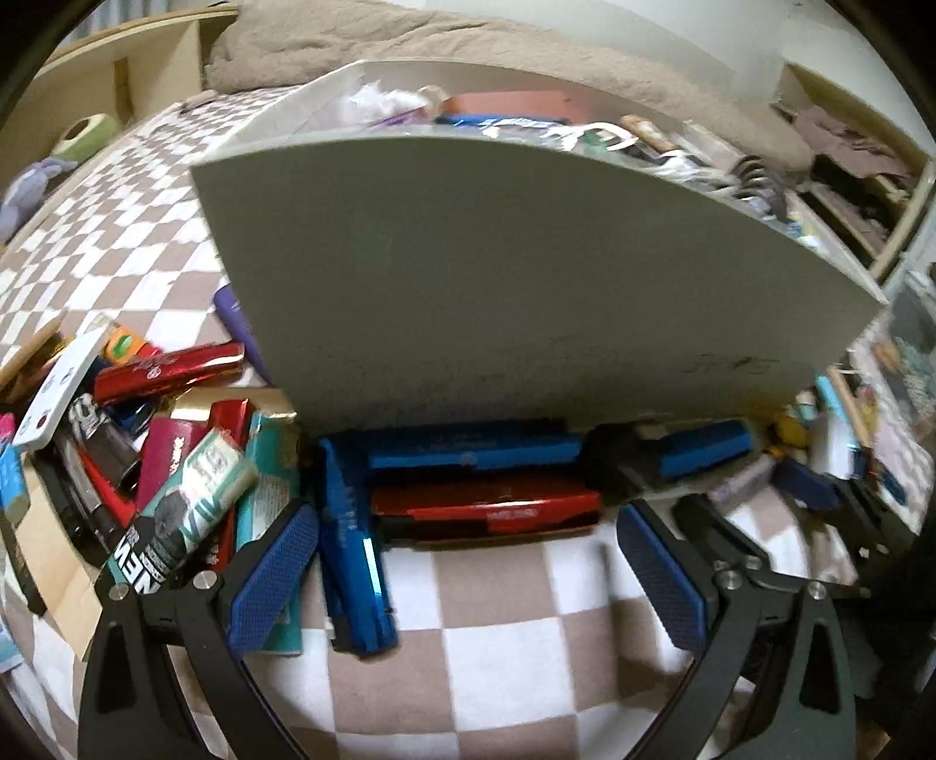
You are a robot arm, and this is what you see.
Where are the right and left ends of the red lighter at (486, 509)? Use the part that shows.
(600, 495) and (371, 515)
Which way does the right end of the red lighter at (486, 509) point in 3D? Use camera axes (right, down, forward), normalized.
(0.99, -0.04, 0.12)
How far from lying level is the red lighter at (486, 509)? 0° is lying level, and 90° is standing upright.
3 degrees.
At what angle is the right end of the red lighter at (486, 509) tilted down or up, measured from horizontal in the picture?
Up by 5 degrees.
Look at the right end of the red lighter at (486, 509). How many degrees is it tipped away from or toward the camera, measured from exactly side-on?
Away by 9 degrees.
